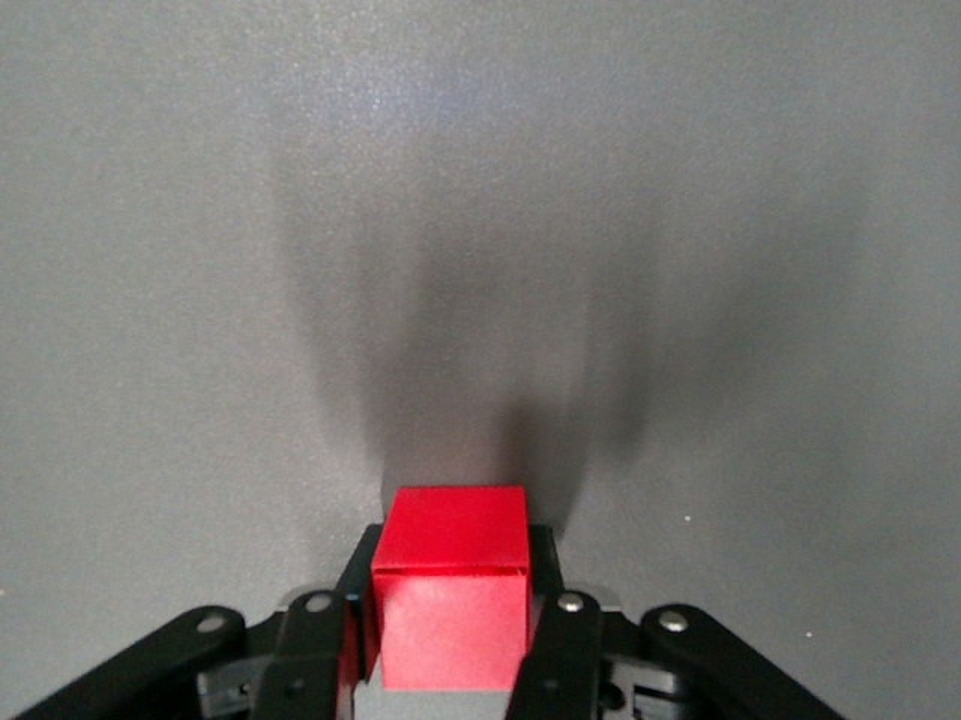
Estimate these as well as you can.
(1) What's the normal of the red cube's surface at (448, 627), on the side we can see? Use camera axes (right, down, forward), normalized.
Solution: (0.01, 0.20, -0.98)
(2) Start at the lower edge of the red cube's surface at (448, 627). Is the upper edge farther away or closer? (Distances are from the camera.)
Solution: Closer
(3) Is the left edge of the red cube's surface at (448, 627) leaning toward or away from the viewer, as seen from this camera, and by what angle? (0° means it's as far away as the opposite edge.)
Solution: Away by 3°
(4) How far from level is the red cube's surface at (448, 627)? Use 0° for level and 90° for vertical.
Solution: 4°
